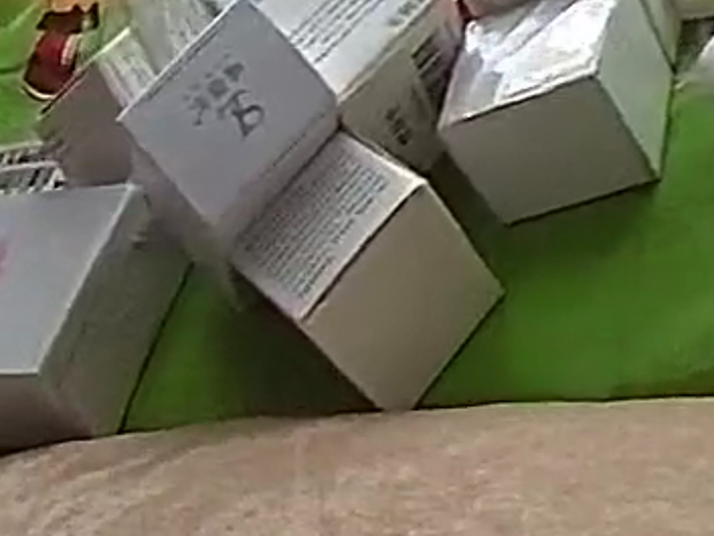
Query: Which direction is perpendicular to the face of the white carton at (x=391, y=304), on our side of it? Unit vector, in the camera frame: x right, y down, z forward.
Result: [0.46, 0.32, -0.83]
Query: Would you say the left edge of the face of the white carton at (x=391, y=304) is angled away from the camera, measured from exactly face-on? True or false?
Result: false
